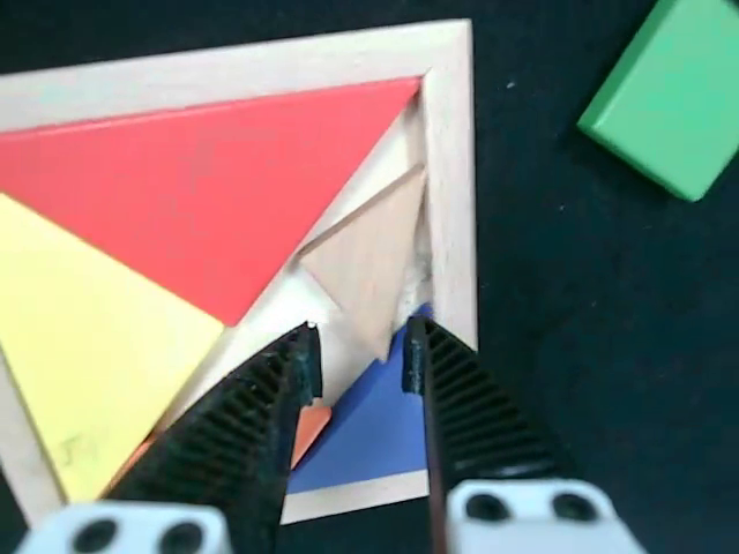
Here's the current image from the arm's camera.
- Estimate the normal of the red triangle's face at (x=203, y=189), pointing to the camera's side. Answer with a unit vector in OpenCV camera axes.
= x=0.16, y=0.37, z=-0.91
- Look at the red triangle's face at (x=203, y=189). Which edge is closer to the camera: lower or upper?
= upper
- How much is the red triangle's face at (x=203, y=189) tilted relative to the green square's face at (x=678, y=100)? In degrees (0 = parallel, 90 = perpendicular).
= 0°
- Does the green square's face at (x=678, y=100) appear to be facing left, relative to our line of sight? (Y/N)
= N
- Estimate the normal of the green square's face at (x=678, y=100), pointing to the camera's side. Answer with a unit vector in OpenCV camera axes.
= x=0.16, y=0.37, z=-0.92
